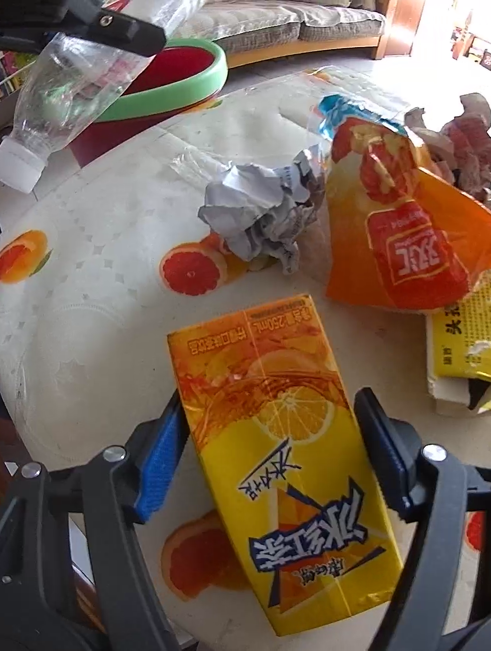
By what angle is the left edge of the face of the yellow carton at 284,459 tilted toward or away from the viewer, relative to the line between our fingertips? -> 4 degrees away
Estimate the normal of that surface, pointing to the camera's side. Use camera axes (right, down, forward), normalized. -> (-0.15, -0.40, -0.90)
